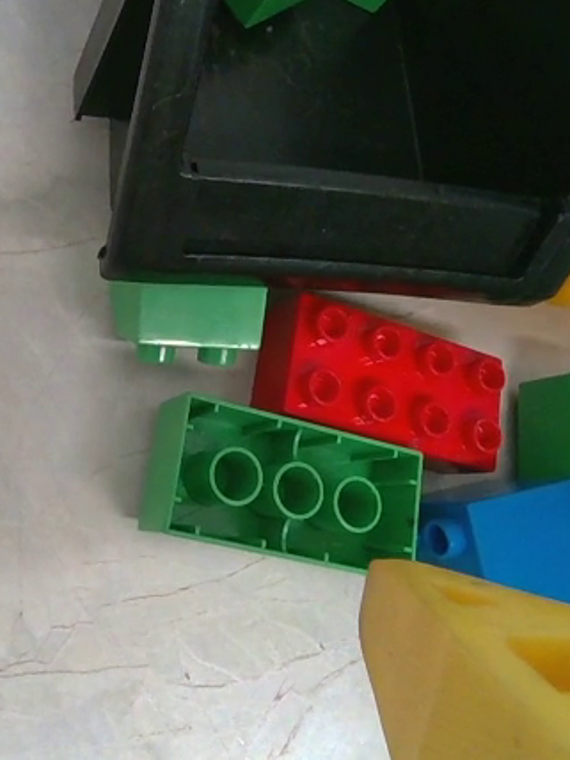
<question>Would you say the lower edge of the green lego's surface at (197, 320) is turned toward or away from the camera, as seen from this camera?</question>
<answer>Away.</answer>
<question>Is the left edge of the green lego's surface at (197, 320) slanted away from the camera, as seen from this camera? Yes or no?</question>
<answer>No.</answer>
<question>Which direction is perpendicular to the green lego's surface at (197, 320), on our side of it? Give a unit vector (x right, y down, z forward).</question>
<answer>x=0.46, y=0.22, z=-0.86</answer>
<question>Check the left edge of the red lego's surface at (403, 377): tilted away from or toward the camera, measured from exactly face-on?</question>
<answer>Toward.</answer>
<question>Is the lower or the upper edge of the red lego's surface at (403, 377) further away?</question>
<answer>Upper.</answer>
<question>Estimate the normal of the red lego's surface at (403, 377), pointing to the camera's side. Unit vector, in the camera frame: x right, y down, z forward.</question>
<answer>x=0.50, y=-0.16, z=-0.85</answer>
